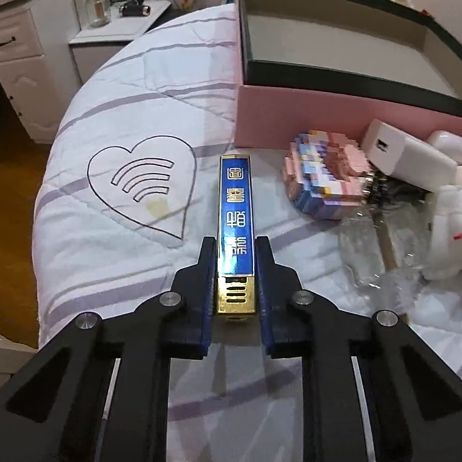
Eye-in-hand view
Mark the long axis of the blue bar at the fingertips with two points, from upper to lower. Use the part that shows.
<234, 154> and <238, 317>
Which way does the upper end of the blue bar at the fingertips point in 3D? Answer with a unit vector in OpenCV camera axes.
x=-0.01, y=-0.88, z=0.48
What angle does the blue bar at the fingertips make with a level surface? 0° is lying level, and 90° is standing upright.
4 degrees
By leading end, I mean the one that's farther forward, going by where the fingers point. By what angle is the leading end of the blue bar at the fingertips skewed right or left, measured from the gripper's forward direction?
left by 1 degree
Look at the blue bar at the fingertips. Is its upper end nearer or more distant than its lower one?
more distant
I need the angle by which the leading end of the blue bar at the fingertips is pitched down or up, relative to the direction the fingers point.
up by 34 degrees
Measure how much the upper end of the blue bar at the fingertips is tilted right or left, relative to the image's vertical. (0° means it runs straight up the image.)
left by 1 degree
